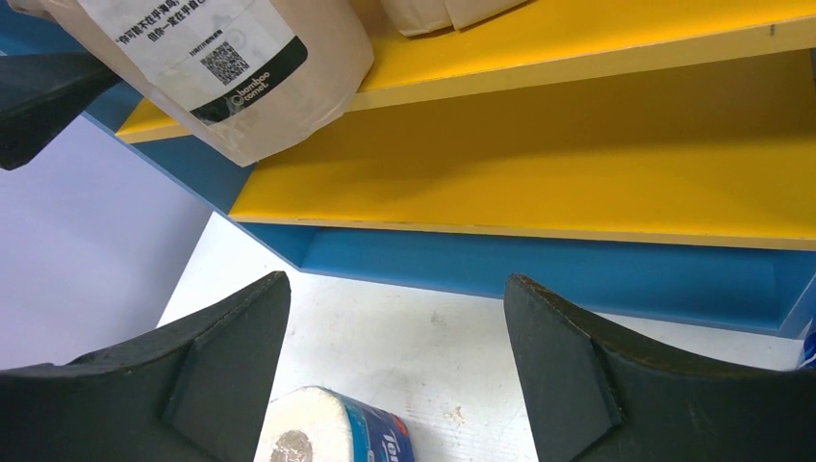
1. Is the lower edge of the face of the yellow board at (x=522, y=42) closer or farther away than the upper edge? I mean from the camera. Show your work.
Normal (right, down, forward): (-0.45, -0.49, -0.75)
Result: closer
